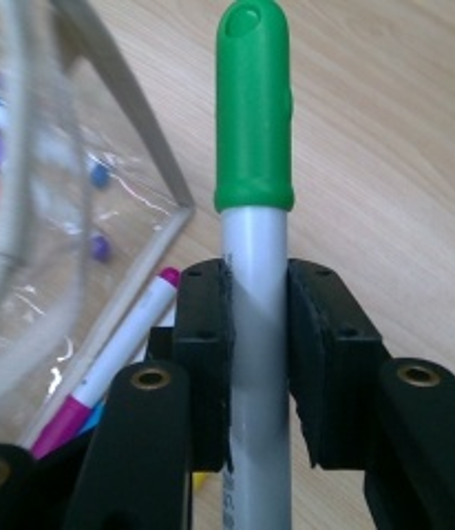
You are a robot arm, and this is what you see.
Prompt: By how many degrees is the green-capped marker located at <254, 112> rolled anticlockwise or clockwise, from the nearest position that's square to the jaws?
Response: clockwise by 1 degree

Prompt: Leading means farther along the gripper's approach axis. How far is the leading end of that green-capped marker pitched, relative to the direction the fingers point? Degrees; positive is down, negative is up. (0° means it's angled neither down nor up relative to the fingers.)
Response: -69

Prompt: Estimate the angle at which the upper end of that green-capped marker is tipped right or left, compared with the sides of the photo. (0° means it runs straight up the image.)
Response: right by 1 degree

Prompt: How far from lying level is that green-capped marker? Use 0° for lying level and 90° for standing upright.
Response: 13 degrees

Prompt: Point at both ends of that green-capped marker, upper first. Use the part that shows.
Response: <255, 0> and <252, 211>

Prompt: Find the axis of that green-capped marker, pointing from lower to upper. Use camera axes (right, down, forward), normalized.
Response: x=0.02, y=-1.00, z=0.05

